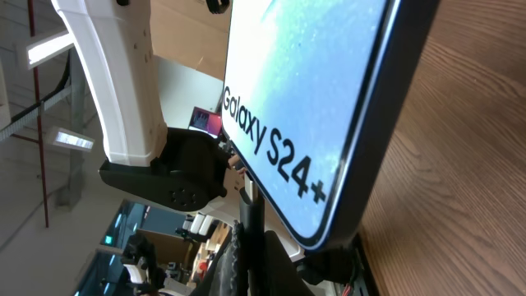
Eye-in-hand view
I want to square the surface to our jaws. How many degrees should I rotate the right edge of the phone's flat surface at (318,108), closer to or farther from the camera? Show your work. Normal (right, down, forward): (-0.91, -0.01, -0.42)
Line between the fingertips: (1.00, 0.01, 0.00)
Result: Turn it 65° farther from the camera
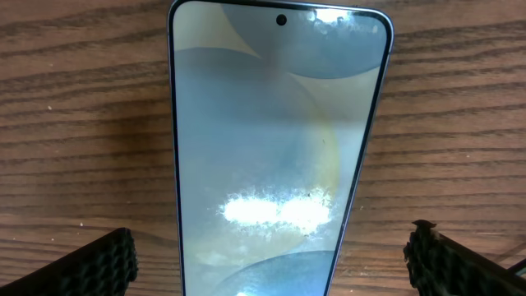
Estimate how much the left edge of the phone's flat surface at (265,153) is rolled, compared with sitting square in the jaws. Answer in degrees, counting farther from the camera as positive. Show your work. Normal (right, down, forward): (-0.03, 0.38, -0.92)
Line between the fingertips: (1.00, 0.01, 0.00)
Result: 1
